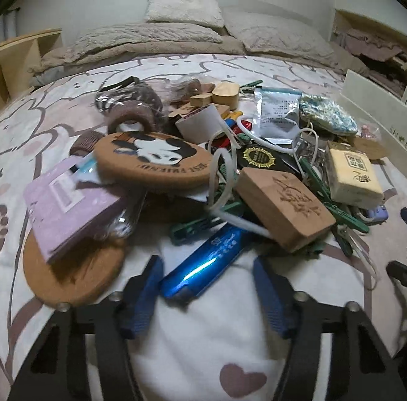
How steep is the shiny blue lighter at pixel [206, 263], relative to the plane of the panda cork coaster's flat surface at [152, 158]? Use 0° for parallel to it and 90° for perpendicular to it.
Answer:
25 degrees
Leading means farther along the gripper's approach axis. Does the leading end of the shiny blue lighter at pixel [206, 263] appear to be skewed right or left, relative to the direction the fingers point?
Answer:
right
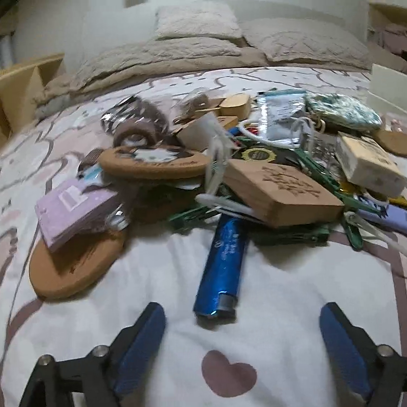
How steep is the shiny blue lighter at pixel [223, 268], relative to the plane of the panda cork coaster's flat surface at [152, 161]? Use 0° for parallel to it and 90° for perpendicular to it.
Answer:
19 degrees
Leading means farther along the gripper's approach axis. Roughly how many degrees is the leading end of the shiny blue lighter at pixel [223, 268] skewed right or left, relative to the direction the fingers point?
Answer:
right by 10 degrees
